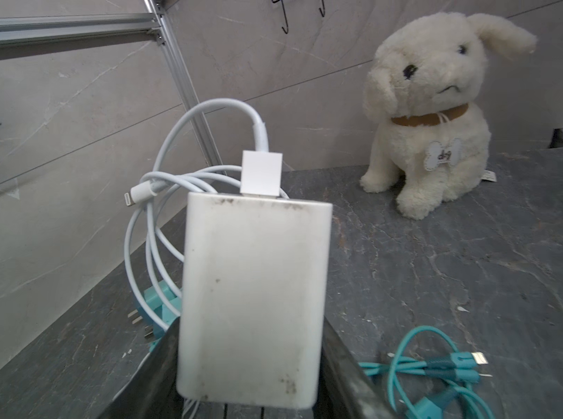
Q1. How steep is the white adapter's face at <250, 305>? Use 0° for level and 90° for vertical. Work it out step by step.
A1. Normal (right, down, forward): x=0.12, y=0.04, z=-0.99
Up: x=-0.26, y=-0.82, z=-0.51
Result: 64 degrees

